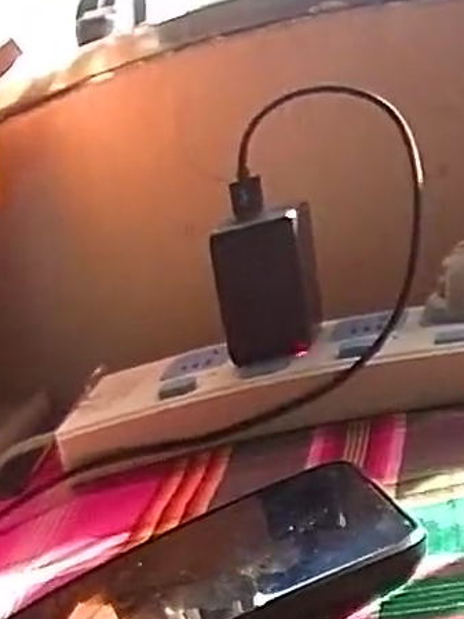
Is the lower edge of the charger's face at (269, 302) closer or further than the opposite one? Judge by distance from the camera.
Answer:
further
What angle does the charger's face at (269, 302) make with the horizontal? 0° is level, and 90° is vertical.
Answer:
87°
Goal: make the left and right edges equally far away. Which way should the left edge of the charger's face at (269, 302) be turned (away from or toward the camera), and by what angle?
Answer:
turn it 5° toward the camera
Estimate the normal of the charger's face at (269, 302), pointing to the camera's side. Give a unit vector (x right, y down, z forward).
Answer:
x=-0.12, y=0.30, z=-0.95
